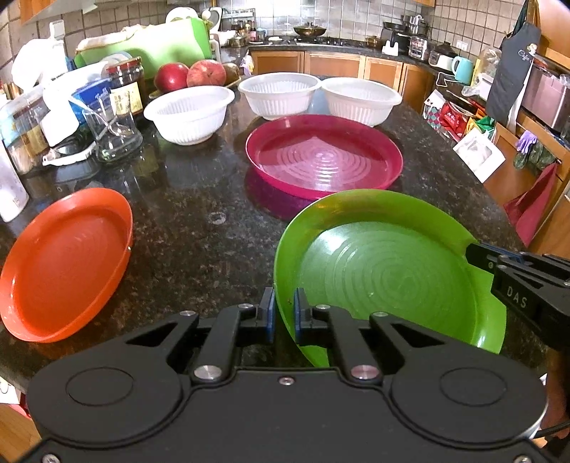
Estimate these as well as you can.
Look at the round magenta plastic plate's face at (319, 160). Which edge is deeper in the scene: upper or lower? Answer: the upper edge
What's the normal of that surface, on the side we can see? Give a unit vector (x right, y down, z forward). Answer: [0.00, -0.64, -0.77]
